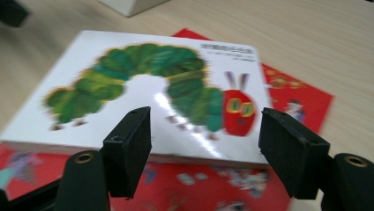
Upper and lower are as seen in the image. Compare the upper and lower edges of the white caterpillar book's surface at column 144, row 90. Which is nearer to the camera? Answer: Lower.
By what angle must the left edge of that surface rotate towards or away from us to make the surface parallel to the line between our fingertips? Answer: Turn it 3 degrees away from us.
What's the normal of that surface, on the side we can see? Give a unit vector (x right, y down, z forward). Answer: x=0.06, y=-0.61, z=-0.79
